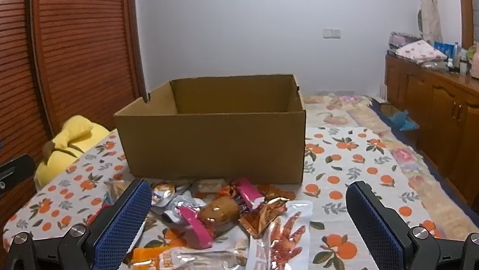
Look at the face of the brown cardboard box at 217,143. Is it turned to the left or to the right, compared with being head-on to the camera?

to the left

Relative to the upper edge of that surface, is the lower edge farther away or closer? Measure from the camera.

farther away

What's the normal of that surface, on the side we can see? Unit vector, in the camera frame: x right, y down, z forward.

(-0.14, 0.49, -0.86)

